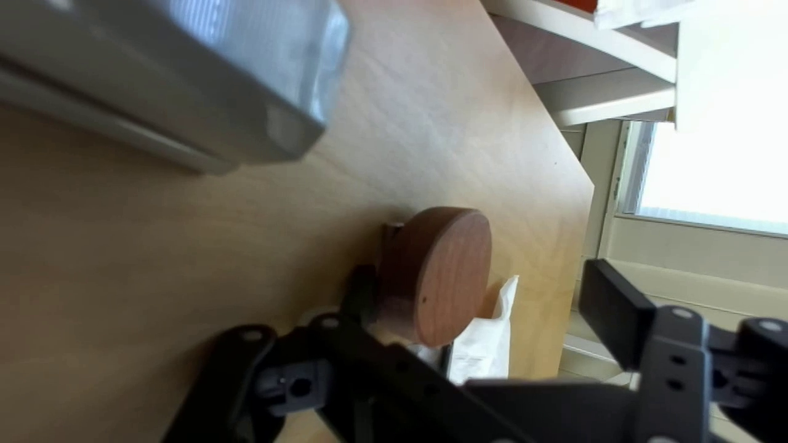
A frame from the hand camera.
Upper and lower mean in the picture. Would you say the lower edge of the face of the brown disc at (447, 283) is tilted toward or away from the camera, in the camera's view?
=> Away
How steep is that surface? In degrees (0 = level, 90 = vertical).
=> 1°
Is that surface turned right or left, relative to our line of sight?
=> Right
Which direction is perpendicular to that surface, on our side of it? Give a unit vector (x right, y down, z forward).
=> (0.83, 0.17, -0.53)
